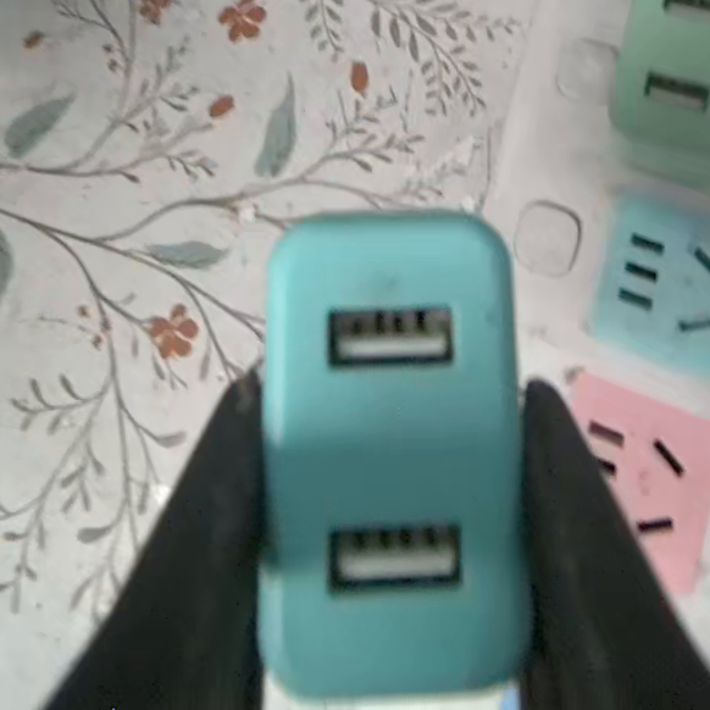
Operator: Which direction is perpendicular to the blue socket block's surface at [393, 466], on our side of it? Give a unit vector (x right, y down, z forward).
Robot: x=-0.02, y=0.18, z=-0.98
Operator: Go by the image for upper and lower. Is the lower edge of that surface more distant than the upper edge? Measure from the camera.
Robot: Yes
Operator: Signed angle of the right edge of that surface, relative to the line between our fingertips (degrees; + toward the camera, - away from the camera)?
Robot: -1
